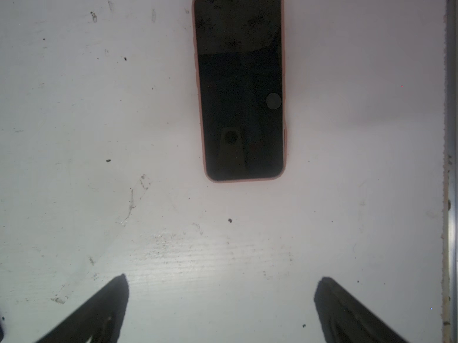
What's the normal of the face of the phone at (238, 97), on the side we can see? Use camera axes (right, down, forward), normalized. (-0.03, 0.15, -0.99)
